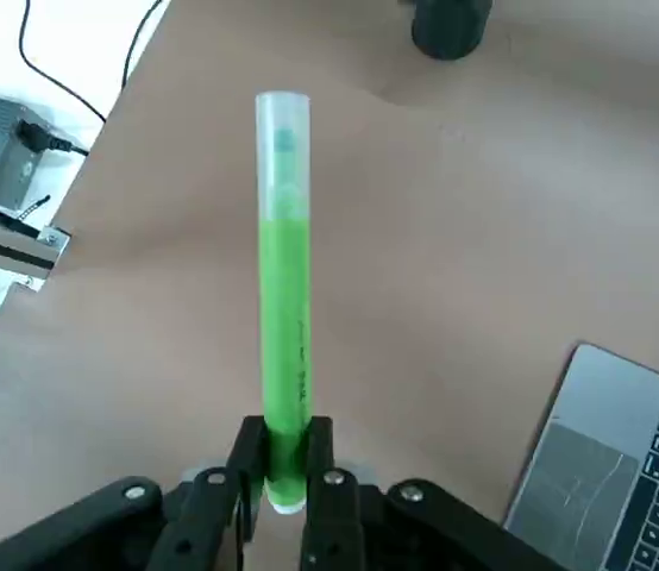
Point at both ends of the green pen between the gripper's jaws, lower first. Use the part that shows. (289, 513) and (282, 92)
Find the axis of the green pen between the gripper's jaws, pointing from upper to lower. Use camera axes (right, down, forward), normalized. (0.00, 0.99, 0.14)
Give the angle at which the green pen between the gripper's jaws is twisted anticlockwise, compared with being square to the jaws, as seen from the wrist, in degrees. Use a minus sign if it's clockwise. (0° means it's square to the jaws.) 0
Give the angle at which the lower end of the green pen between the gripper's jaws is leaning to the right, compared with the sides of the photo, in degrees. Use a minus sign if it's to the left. 1
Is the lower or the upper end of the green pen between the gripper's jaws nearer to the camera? The upper end.
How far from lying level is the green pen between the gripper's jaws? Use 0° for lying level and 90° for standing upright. 18°.
